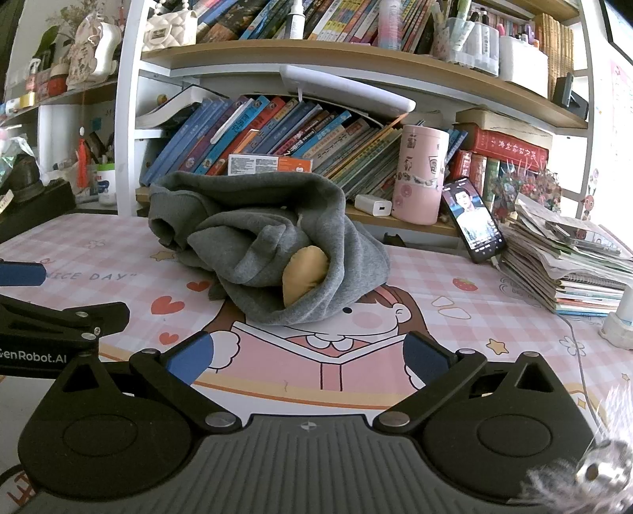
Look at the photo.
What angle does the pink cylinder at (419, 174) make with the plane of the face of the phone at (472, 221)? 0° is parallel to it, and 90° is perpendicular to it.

36 deg

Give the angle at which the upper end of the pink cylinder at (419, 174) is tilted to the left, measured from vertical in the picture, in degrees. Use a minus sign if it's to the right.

-8

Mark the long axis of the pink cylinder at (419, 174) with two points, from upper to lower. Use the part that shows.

(425, 126) and (411, 222)

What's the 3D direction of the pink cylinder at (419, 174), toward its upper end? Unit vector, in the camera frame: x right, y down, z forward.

x=0.11, y=-0.93, z=-0.35

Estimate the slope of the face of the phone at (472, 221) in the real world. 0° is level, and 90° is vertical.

52 deg

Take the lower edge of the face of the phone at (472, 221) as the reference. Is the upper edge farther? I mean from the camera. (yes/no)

Yes

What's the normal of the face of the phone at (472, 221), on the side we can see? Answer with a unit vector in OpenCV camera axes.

x=-0.25, y=-0.32, z=-0.91

